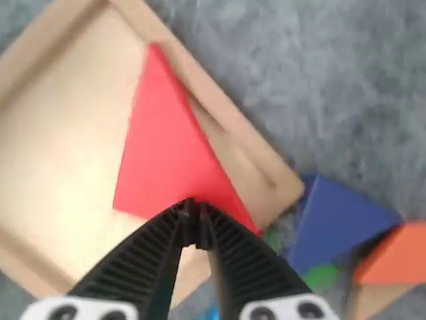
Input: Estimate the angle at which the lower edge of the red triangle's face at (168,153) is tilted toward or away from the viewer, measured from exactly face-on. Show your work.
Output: Normal (right, down, forward): [0.00, 0.24, -0.97]
Result: away from the viewer by 13 deg
